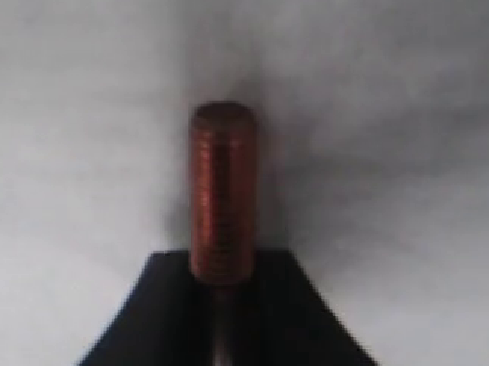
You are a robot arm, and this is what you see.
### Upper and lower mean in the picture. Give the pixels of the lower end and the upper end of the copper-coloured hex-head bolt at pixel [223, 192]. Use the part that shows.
[225, 285] and [222, 102]

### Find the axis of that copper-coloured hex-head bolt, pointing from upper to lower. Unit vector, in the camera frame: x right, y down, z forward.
(0.00, 0.88, 0.48)

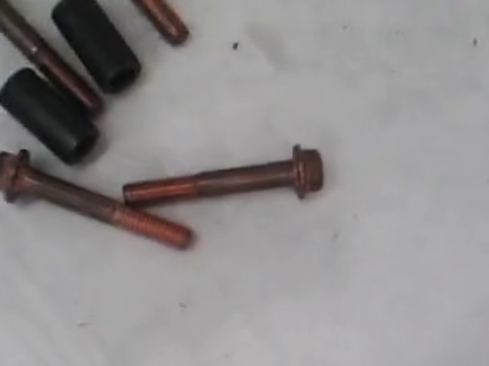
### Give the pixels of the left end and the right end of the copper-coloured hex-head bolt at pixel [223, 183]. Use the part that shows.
[124, 196] and [323, 170]

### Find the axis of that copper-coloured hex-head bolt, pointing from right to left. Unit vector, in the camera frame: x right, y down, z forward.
(-0.99, 0.12, -0.03)

